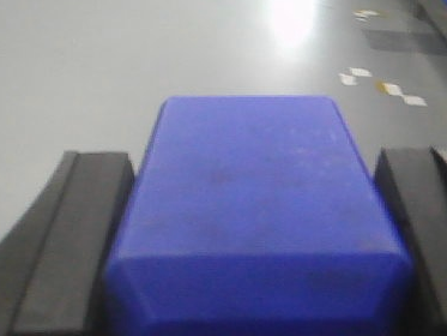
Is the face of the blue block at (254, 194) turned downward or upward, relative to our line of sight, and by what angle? 52° upward
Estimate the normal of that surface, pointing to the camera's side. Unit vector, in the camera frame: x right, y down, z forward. x=-0.02, y=-0.82, z=-0.58
